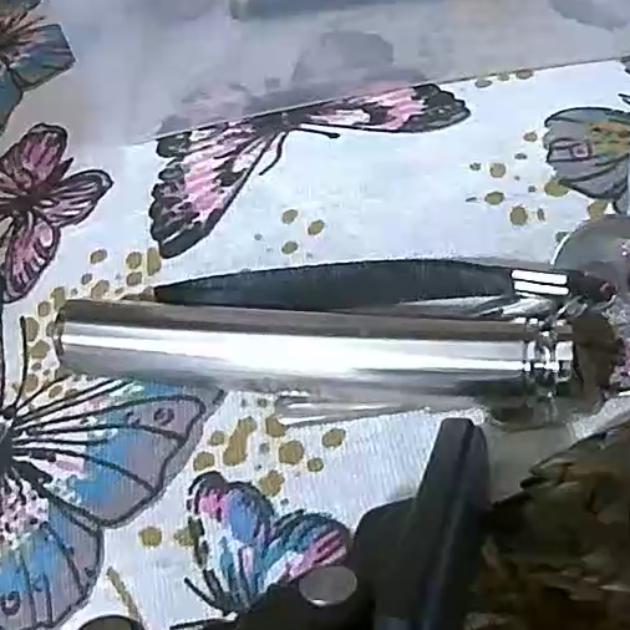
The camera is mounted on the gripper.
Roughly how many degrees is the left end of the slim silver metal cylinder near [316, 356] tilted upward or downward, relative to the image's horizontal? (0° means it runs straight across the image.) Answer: up by 4 degrees
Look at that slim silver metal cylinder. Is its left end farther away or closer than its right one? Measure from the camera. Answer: farther away
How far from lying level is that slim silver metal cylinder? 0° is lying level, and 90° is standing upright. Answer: 3 degrees
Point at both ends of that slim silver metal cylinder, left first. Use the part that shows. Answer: [57, 334] and [580, 368]
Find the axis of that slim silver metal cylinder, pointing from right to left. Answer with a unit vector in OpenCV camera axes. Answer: [-0.94, -0.04, 0.35]
